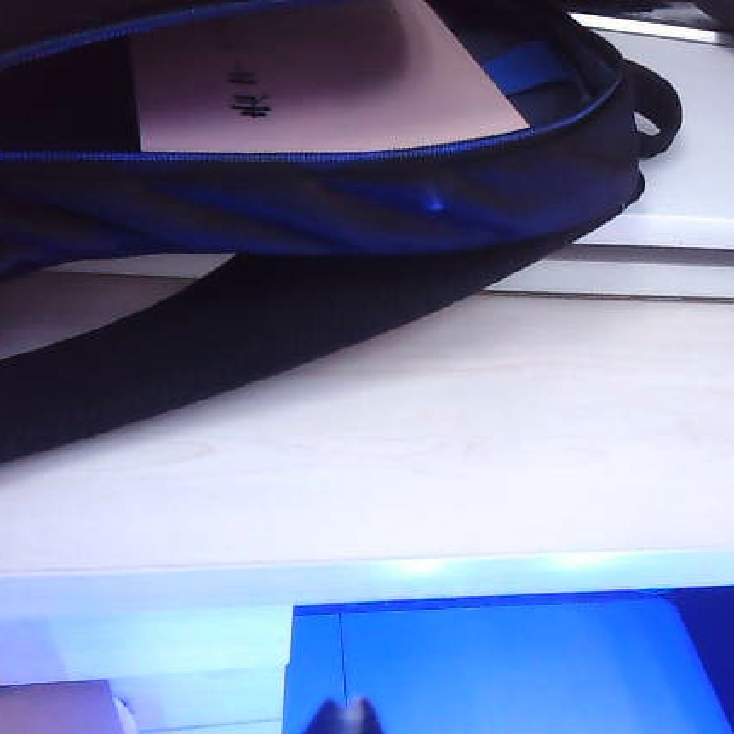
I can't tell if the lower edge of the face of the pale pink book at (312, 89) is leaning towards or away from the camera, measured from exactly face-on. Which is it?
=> towards
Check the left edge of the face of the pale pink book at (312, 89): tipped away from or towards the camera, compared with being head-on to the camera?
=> towards
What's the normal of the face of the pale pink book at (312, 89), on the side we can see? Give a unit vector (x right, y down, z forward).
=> (0.11, -0.74, -0.66)
